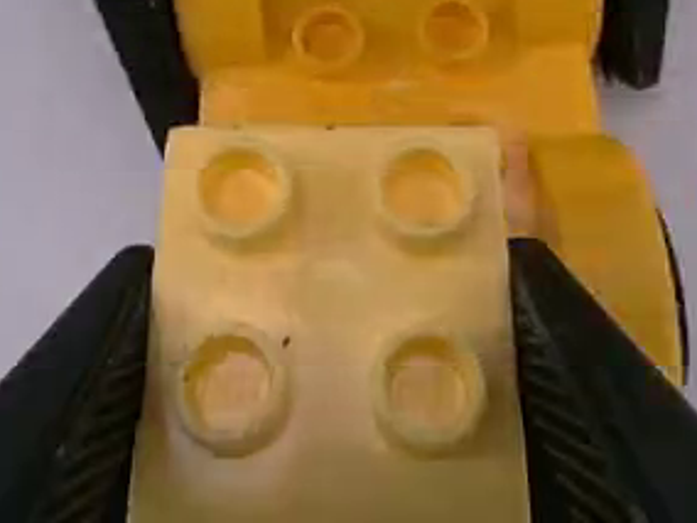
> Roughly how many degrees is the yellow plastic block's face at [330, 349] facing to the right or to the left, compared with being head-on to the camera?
Left by 2 degrees.
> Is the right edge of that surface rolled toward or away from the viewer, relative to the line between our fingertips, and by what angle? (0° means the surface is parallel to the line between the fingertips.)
Toward by 1 degree.
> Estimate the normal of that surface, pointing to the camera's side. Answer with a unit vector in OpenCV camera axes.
x=-0.01, y=-0.22, z=-0.98
